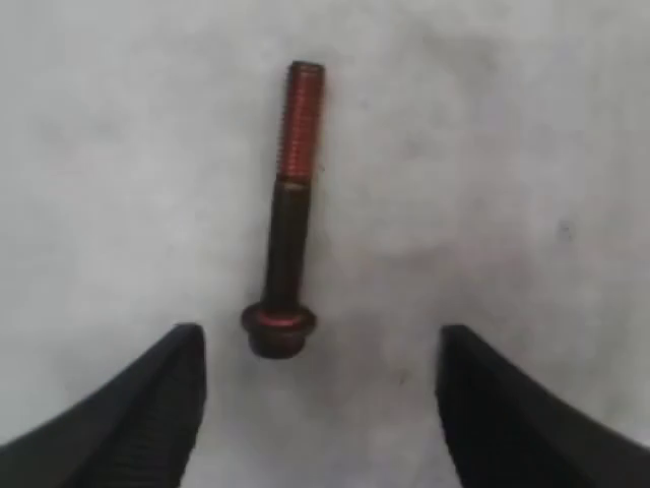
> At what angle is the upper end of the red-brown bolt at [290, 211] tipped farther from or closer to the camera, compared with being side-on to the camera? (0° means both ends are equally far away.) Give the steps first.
Ends: upper [308, 62]; lower [271, 358]
Axis, lower to upper (right, down, forward): [0.14, -0.95, -0.29]
Result: closer to the camera by 15°
